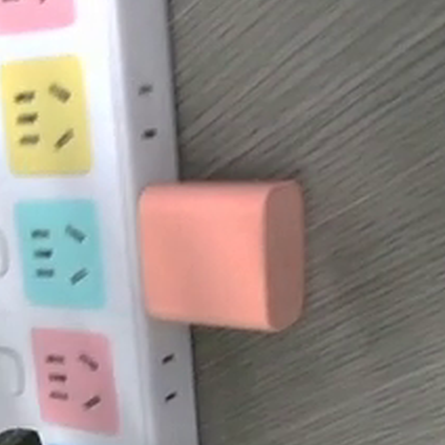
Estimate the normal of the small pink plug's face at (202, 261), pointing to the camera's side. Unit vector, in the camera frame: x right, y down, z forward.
x=-0.51, y=0.13, z=-0.85
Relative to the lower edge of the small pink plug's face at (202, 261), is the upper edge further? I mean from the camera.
No
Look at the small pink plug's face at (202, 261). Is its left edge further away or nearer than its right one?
Further away
